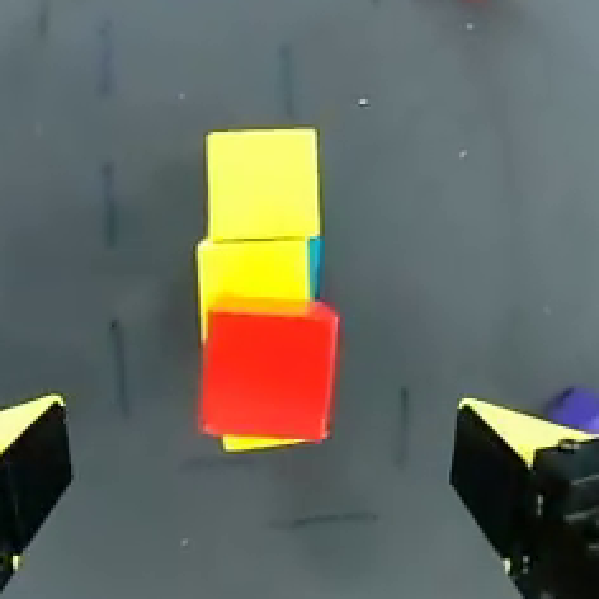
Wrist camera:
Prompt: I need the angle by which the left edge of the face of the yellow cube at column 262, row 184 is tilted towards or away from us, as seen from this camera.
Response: 3° towards us

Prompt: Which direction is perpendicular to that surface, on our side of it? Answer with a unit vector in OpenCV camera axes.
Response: (0.12, 0.14, -0.98)

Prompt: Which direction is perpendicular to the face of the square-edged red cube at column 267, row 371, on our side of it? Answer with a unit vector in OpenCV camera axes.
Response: (0.09, 0.12, -0.99)

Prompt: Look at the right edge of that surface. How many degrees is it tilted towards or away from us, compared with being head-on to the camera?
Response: 2° away from us

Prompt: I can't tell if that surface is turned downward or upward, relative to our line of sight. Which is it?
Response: Downward

